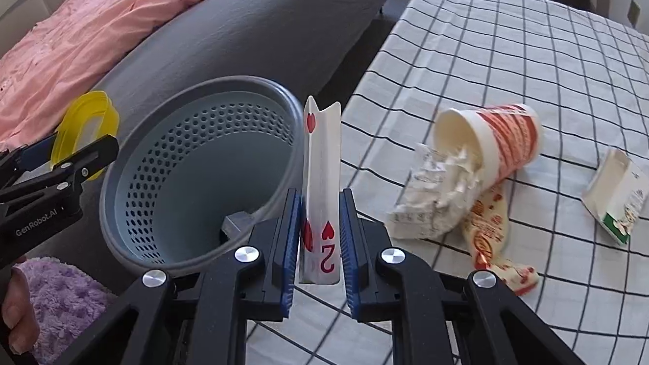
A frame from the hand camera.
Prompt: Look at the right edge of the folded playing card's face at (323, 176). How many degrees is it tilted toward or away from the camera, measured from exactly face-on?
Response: 4° away

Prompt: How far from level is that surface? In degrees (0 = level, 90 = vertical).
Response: 13°

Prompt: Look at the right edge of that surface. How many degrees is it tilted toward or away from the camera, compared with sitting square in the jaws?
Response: 2° away

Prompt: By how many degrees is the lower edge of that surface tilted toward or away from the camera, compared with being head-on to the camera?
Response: 27° toward

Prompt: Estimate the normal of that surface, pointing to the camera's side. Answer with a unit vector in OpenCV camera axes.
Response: x=0.06, y=-0.44, z=-0.90

